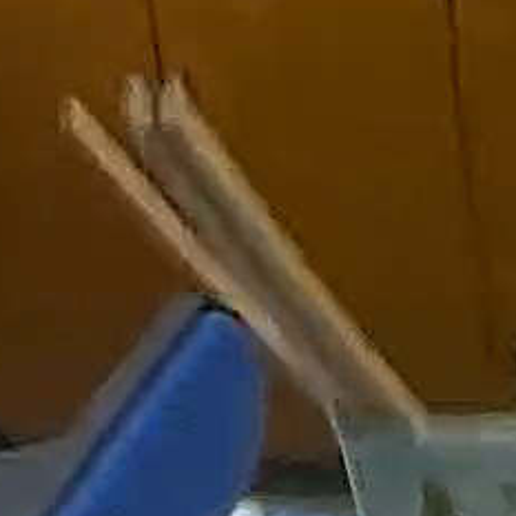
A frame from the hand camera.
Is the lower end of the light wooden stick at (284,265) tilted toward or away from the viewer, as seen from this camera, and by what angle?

34° away

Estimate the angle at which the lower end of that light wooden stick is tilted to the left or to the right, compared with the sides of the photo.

37° right

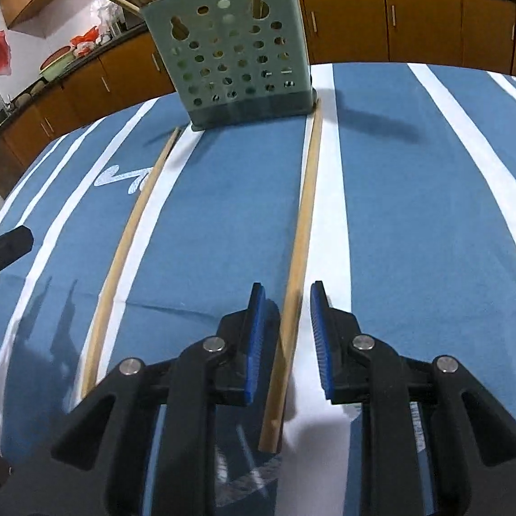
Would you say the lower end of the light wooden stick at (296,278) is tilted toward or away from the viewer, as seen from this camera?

toward

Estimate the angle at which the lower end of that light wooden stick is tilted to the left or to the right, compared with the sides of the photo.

8° left

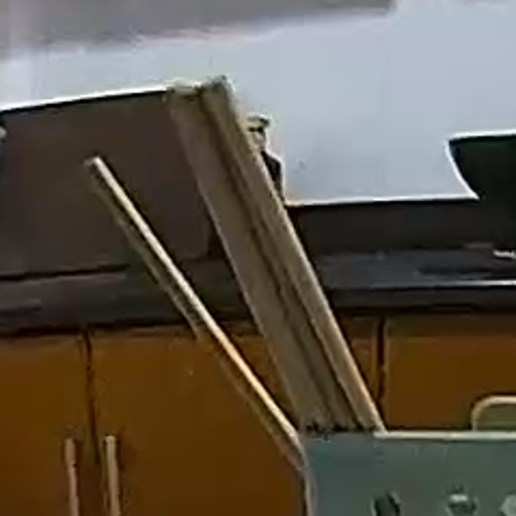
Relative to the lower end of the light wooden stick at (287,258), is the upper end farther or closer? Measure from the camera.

closer

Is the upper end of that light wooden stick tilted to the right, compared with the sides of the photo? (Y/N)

N

